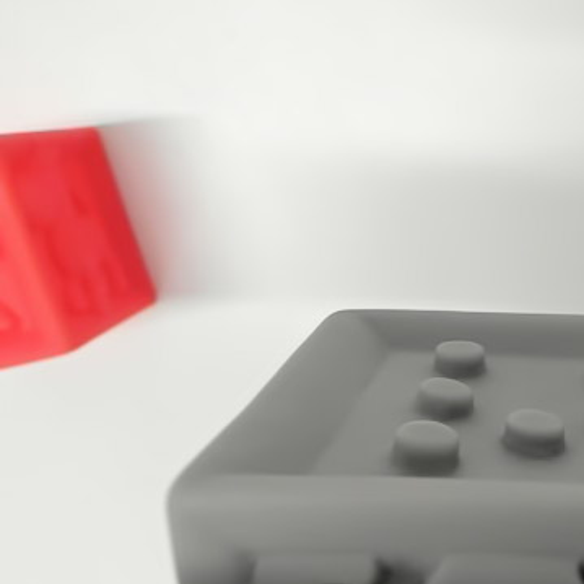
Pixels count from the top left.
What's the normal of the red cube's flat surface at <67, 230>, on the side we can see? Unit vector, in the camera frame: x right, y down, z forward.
(0.92, -0.22, -0.32)
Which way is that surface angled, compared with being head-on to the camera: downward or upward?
Up.
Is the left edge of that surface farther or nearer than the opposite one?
Nearer.
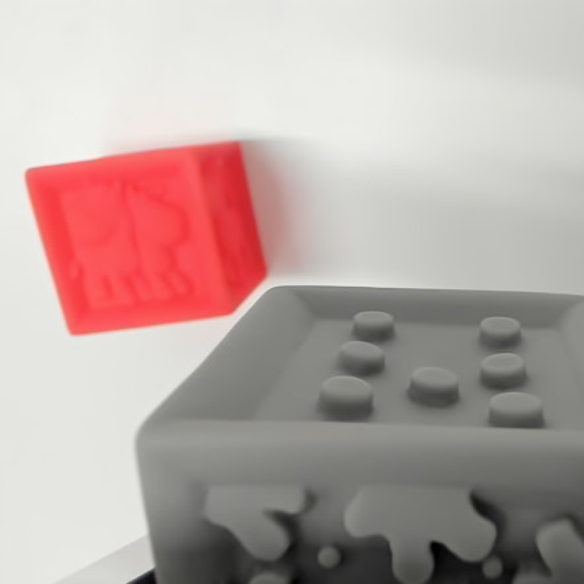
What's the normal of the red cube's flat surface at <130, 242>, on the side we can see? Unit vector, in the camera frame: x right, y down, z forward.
(-0.20, 0.23, -0.95)
